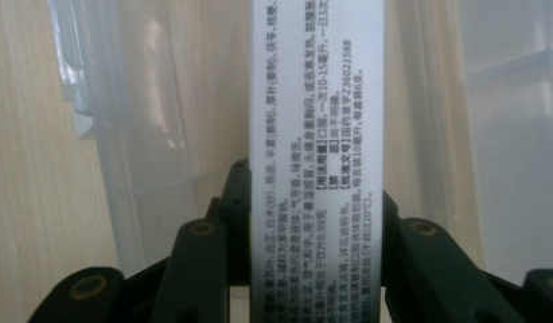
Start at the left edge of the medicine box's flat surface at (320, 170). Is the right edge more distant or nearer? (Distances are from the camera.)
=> more distant
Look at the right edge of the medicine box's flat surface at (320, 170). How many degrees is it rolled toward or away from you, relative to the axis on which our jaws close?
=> 4° away
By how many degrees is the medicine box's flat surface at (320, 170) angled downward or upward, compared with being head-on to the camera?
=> 5° down
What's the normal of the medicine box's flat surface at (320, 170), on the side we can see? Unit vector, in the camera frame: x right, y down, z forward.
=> (0.10, 0.06, -0.99)
